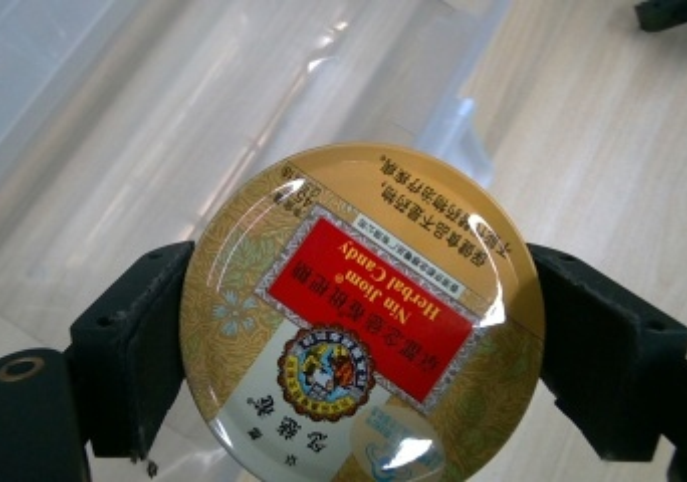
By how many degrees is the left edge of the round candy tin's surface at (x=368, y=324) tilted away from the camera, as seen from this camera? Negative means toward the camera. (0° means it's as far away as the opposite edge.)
-7
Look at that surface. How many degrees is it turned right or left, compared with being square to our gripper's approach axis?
0 degrees.
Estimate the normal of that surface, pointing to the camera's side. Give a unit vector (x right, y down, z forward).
(0.07, -0.06, -1.00)
